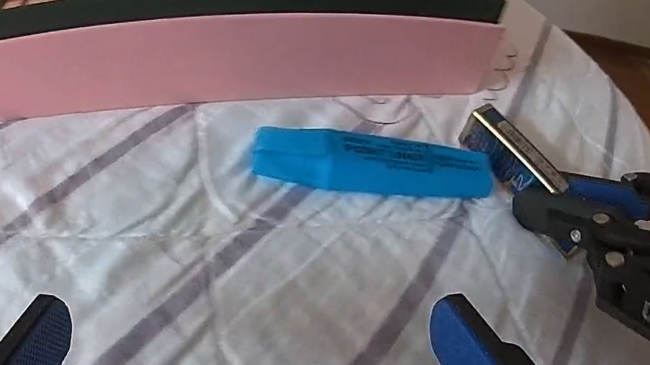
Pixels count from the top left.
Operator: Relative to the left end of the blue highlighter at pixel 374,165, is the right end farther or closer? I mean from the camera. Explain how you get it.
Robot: Ends: right 493,181; left 253,150
Axis, left to right (right, down, forward): (0.98, 0.12, 0.17)
Result: Farther.
